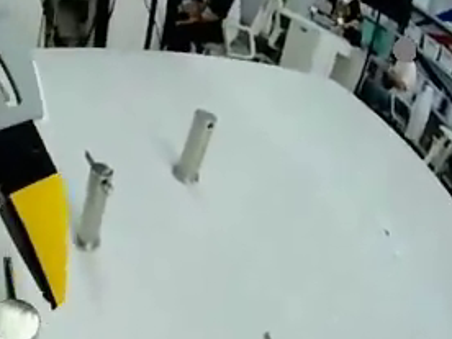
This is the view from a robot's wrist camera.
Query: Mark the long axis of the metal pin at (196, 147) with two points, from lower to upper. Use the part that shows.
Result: (182, 182) and (207, 111)
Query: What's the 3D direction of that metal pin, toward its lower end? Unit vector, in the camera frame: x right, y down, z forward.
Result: x=-0.38, y=0.80, z=0.47
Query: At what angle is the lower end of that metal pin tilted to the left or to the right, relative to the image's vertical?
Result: 19 degrees left
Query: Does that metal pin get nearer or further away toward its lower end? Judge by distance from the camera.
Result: further away
